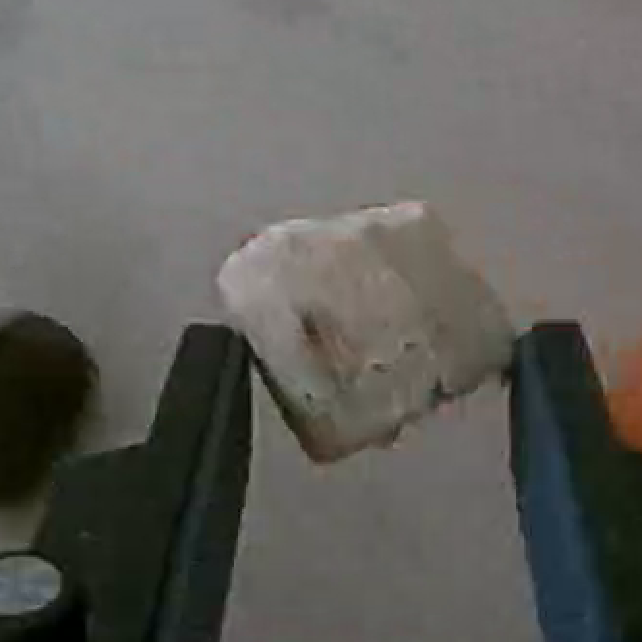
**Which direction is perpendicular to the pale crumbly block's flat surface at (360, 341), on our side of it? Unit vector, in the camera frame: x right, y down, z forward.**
[0.19, -0.27, -0.94]

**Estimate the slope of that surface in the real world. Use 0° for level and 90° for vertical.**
9°

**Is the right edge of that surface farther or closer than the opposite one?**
Farther

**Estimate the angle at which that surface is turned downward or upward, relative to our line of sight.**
15° upward

